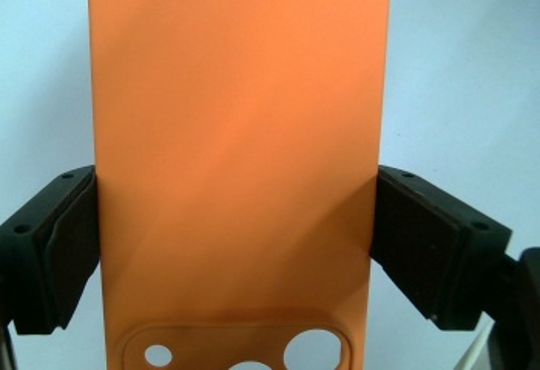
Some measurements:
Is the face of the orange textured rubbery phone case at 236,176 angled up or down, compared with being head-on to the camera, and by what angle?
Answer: Down by 7°
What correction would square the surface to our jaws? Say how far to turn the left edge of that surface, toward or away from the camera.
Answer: Turn it away from the camera by 2°
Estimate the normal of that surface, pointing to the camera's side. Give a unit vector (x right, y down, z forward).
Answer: (0.20, 0.14, -0.97)
